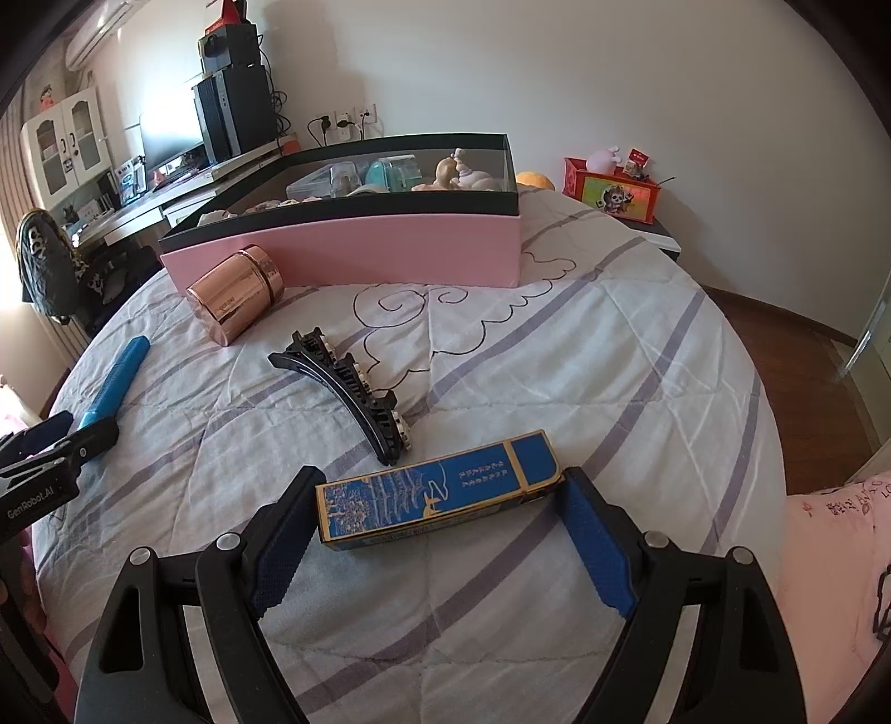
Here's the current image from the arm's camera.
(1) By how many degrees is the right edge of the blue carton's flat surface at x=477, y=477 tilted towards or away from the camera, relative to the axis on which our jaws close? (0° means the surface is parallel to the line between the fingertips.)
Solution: 1 deg away
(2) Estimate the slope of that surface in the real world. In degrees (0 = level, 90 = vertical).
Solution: 7 deg
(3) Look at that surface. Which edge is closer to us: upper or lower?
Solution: lower
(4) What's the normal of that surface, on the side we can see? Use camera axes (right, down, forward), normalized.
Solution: x=0.04, y=-0.65, z=-0.76
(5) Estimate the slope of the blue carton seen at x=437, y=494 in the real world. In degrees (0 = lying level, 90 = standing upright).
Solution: 2 deg
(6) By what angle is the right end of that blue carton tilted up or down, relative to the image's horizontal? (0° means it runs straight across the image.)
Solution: 16 deg up
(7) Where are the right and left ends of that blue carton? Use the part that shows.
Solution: x=555, y=455 and x=317, y=523
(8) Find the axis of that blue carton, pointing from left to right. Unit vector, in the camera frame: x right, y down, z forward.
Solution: x=0.95, y=-0.23, z=0.20
